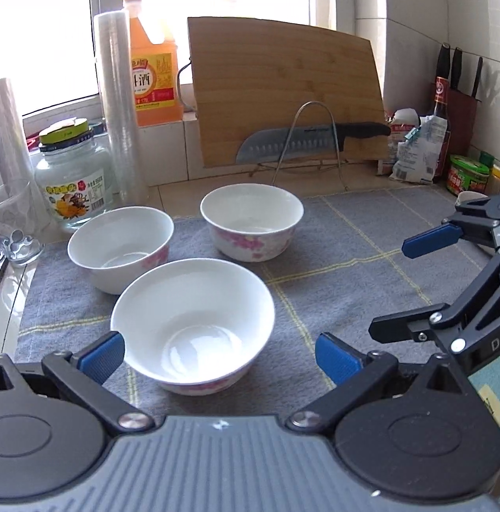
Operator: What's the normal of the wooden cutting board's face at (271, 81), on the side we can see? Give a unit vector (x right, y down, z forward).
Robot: x=0.32, y=0.23, z=-0.92
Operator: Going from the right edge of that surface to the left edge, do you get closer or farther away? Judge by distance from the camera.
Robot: closer
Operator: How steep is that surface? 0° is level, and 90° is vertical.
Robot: 67 degrees
